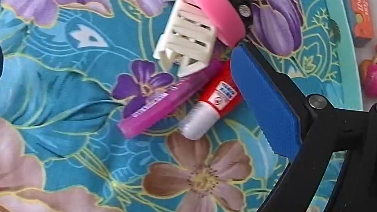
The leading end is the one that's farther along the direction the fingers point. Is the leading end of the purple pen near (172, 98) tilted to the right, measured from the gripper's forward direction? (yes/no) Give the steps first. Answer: Ends: right (221, 61); left (121, 131)
Axis, left to right (right, down, forward): [0.79, -0.60, 0.15]
Fingers: [-0.24, -0.71, 0.67]
Result: yes
